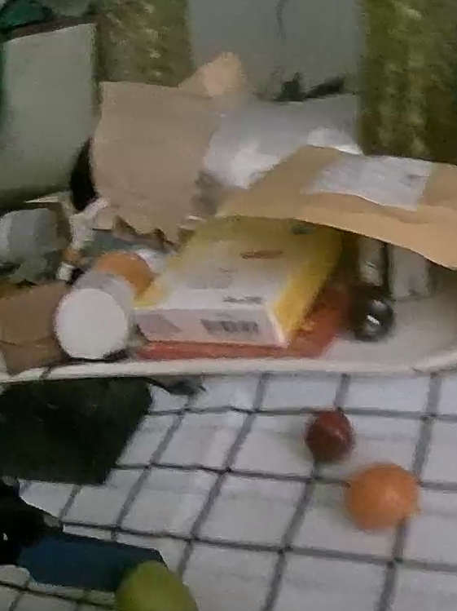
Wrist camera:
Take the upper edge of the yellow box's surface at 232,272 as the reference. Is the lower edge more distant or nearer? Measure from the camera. nearer
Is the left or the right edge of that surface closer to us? right
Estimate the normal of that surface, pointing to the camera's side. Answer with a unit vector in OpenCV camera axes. x=-0.36, y=-0.75, z=-0.56
